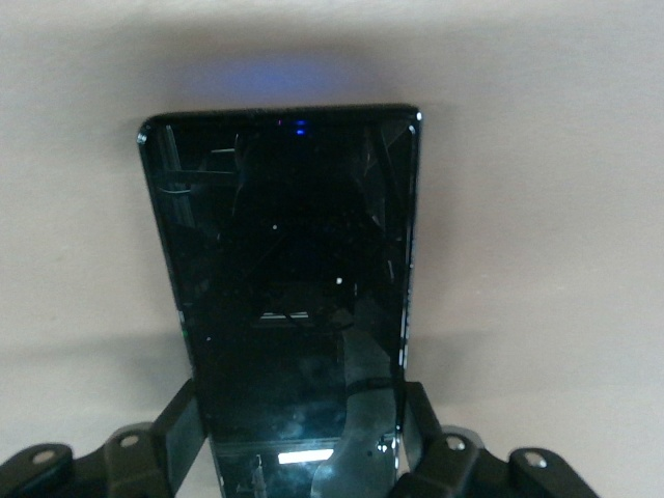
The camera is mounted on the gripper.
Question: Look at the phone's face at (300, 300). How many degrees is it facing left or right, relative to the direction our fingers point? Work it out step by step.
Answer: Normal (right, down, forward): (0.04, 0.41, -0.91)
Fingers: (0.00, -0.11, 0.99)
Result: 2 deg right

